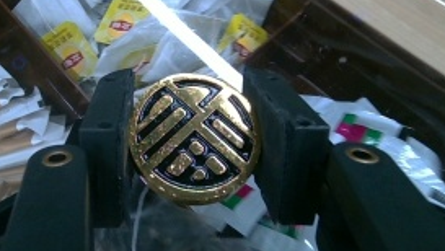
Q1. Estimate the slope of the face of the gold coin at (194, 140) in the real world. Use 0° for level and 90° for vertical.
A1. 8°

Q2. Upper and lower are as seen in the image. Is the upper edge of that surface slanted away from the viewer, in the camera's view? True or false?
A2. true

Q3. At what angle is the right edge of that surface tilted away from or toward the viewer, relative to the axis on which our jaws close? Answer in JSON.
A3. {"direction": "toward", "degrees": 6}

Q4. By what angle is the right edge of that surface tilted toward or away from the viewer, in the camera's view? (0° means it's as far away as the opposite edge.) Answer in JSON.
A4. {"direction": "none", "degrees": 0}

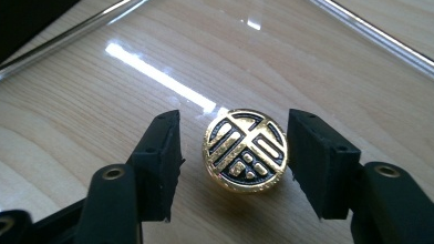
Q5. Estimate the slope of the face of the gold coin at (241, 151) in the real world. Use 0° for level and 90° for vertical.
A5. 10°

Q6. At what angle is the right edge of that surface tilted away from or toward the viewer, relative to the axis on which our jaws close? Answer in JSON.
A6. {"direction": "none", "degrees": 0}

